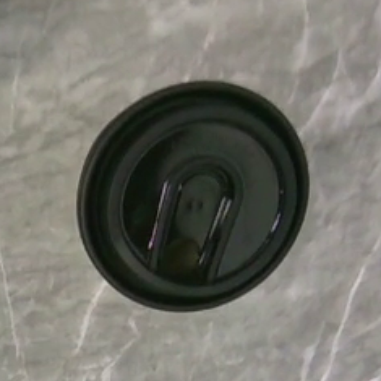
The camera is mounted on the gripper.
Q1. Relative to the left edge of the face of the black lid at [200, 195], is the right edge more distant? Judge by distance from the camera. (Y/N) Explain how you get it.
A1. Normal (right, down, forward): [0.24, 0.06, -0.97]
Result: Y

